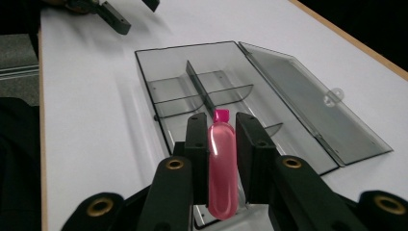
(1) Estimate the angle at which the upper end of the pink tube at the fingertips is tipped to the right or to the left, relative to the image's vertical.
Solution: 2 deg left
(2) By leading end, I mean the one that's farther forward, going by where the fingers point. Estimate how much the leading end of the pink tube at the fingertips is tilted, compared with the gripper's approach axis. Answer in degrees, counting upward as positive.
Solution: 46
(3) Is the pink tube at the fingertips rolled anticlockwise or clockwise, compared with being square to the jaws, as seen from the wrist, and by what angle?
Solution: 0 deg
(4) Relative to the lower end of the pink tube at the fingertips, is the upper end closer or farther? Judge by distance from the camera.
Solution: farther
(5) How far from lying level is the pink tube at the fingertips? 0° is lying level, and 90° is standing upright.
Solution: 13 deg
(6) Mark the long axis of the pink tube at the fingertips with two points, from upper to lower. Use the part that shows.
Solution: x=220, y=110 and x=224, y=219
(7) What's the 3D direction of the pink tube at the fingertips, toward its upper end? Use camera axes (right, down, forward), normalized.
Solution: (0.01, -0.90, 0.44)
